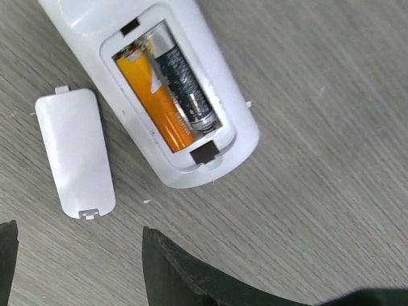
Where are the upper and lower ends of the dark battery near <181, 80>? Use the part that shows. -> <152, 28> and <208, 131>
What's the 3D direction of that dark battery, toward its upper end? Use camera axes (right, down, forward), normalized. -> (-0.42, -0.77, -0.48)
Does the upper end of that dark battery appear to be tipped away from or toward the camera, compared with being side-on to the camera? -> toward the camera
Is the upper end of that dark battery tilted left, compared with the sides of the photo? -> yep
